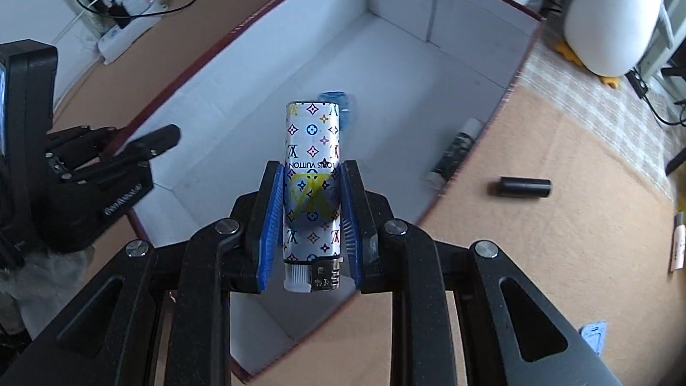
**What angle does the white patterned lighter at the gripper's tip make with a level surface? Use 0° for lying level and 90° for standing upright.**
8°

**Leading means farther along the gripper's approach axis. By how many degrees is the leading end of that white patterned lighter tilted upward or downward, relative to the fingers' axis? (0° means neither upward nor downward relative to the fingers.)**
51° up

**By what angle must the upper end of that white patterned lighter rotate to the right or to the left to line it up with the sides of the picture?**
turn it 1° right

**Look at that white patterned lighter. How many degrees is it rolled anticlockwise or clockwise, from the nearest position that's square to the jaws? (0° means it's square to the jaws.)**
1° anticlockwise

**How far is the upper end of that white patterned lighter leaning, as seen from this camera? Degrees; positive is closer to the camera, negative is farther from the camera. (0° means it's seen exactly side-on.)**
-5

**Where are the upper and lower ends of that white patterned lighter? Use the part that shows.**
(x=311, y=101) and (x=314, y=292)

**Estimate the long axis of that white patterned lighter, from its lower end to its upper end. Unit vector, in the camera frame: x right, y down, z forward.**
(-0.04, -1.00, 0.09)

